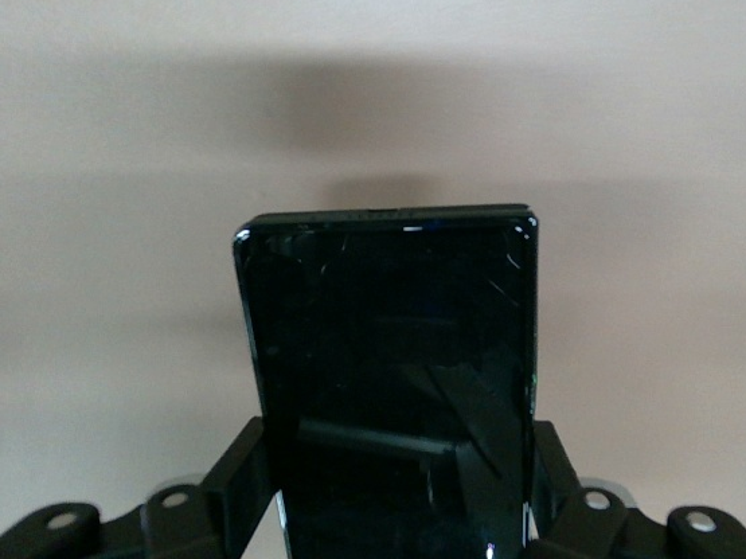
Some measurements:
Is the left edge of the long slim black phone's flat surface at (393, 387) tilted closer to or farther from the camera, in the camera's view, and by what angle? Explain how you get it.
Normal (right, down, forward): [-0.15, 0.31, -0.94]
Result: 7 degrees farther from the camera.
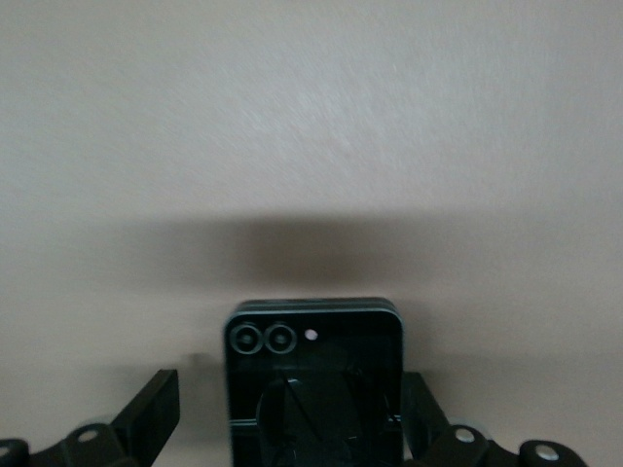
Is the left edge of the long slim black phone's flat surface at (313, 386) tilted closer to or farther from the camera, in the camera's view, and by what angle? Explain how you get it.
Normal (right, down, forward): [-0.02, 0.09, -1.00]
Result: 1 degree farther from the camera.
